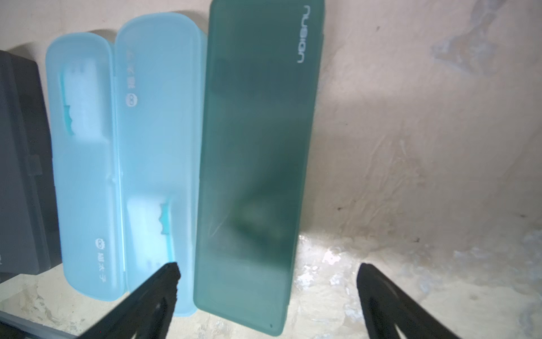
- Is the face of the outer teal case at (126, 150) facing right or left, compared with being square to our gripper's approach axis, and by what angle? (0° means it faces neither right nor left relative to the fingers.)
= left by 13 deg
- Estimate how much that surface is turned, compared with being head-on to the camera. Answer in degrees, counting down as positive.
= 5
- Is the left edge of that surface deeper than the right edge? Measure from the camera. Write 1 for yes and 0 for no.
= 1
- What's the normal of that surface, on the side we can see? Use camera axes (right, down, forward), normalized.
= [-0.20, 0.12, -0.97]
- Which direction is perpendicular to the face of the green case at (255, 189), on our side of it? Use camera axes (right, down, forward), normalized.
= [-0.25, 0.09, -0.97]
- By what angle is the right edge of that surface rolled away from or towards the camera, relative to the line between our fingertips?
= towards the camera by 15 deg
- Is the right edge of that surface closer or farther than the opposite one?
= closer
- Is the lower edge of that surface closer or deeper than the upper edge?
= deeper
